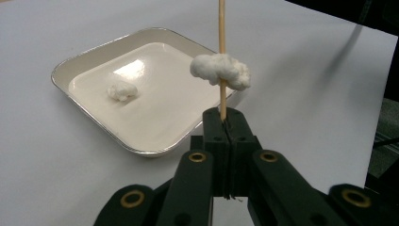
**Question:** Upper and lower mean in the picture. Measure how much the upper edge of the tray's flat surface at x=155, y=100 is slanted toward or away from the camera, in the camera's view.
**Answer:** 45° away from the camera

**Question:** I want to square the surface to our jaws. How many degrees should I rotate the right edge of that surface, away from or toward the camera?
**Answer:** turn it 6° toward the camera

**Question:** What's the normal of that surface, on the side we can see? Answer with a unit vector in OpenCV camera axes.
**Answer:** [0.11, -0.66, -0.75]

